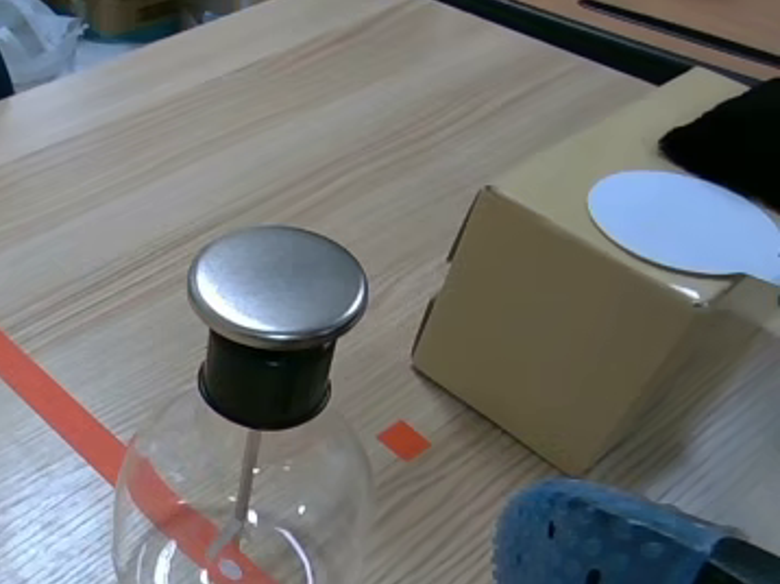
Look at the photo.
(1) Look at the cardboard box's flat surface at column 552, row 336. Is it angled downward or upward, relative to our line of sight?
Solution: down
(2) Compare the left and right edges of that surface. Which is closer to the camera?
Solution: right
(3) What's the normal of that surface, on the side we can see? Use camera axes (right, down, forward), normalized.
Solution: x=-0.59, y=0.36, z=-0.72
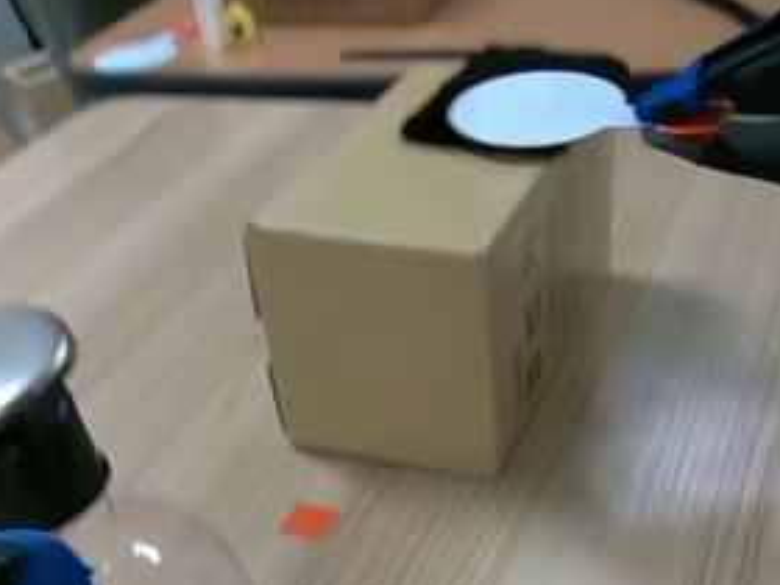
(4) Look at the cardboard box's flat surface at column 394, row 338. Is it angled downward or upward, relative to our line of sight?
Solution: down
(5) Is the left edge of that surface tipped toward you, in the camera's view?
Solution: nope
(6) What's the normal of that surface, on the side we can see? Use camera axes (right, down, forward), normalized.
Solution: x=-0.39, y=0.48, z=-0.79
